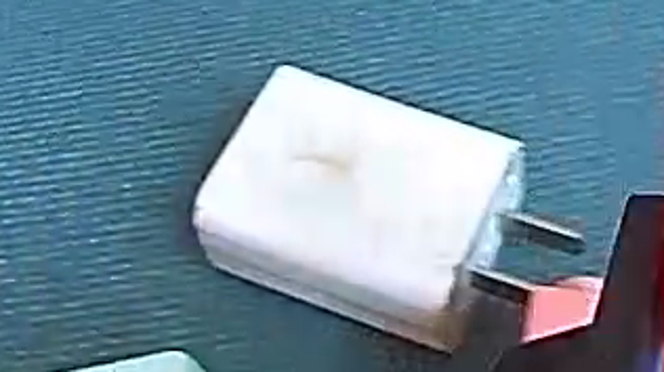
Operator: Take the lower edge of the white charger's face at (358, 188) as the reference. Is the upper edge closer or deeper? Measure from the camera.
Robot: Deeper.
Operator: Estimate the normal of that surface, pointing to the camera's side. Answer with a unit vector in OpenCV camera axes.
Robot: (-0.13, -0.54, -0.83)
